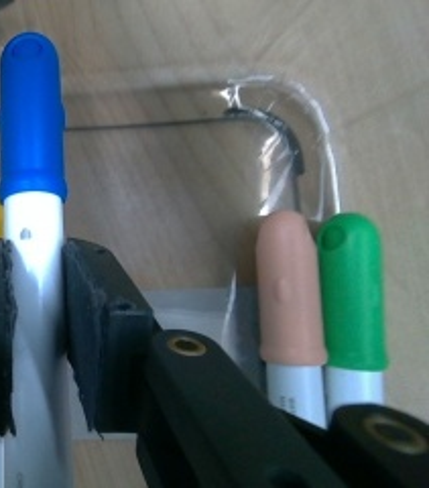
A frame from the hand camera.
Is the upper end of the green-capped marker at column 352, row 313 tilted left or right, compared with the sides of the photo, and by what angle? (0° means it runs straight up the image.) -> Left by 2°
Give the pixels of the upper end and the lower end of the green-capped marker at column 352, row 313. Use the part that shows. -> column 349, row 213 and column 355, row 418
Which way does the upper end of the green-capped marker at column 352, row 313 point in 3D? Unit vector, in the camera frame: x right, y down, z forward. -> (-0.01, -1.00, 0.09)
